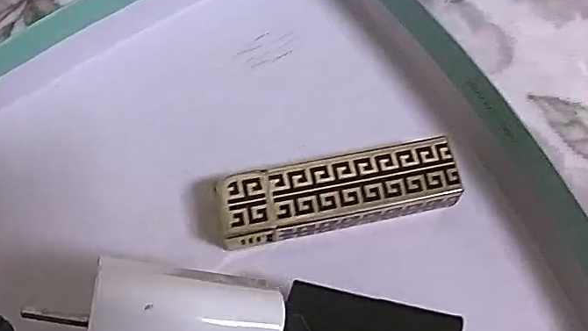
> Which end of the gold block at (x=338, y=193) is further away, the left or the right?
Right.
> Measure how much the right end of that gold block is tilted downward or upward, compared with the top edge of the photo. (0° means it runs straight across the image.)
Up by 13 degrees.
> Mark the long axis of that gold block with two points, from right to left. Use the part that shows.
(x=457, y=164) and (x=218, y=220)
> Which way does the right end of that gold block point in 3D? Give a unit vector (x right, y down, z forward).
[0.97, -0.22, 0.13]
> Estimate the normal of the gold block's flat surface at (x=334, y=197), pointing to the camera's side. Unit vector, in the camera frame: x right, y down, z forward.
[0.04, -0.37, -0.93]
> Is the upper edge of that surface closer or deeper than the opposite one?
Deeper.
